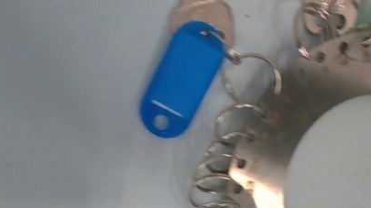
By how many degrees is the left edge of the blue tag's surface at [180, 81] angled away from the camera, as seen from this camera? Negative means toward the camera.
-5
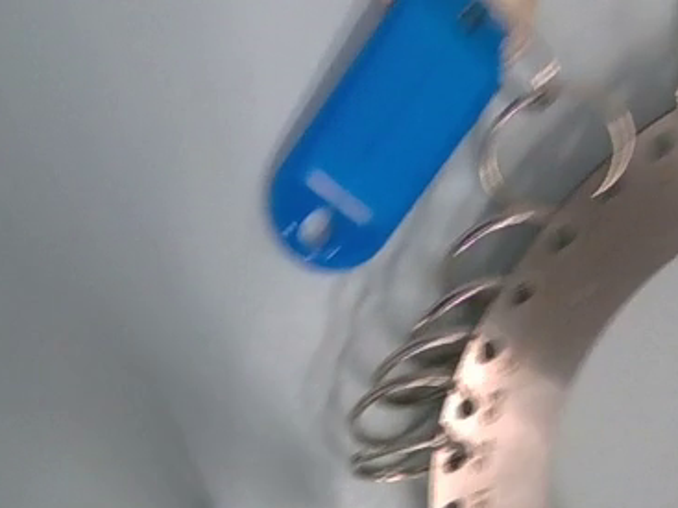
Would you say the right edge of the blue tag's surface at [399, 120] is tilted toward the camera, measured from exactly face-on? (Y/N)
N
